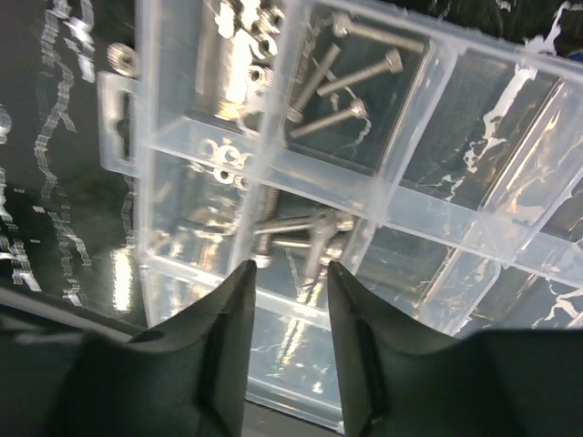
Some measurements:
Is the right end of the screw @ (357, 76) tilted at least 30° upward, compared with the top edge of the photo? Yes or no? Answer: no
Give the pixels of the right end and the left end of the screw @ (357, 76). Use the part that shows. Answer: (400, 59) and (317, 93)
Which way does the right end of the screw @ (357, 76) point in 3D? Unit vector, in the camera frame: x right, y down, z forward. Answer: (0.89, -0.25, -0.38)
